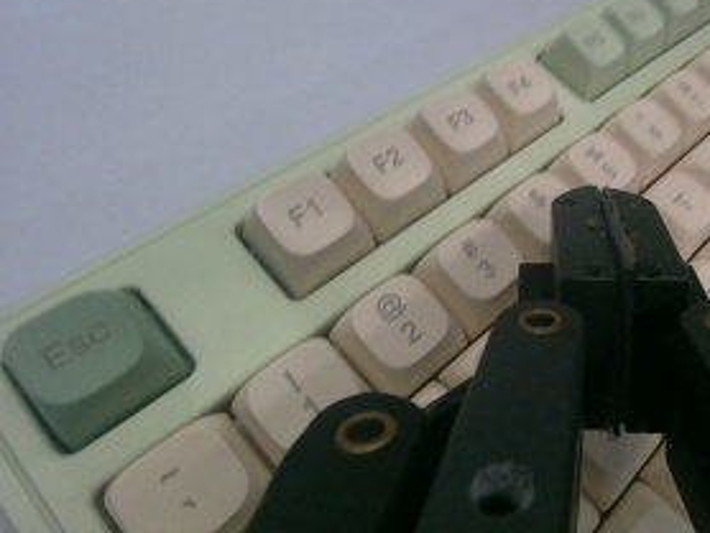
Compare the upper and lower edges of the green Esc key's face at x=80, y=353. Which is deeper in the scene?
Upper

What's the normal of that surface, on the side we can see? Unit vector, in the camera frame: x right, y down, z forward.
x=0.06, y=-0.35, z=-0.94

